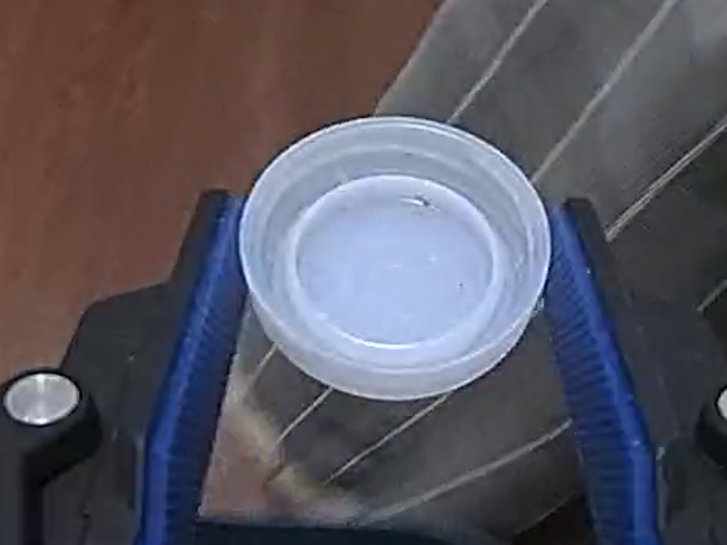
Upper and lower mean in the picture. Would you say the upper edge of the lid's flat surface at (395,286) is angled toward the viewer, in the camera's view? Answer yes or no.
No.
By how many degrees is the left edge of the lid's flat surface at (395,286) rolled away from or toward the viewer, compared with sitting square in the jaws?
6 deg toward the viewer.
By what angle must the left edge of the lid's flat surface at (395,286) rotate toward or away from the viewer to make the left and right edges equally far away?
Turn it 8 deg away from the viewer.
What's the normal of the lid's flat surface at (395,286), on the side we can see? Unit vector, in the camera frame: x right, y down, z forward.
(0.09, -0.53, -0.84)
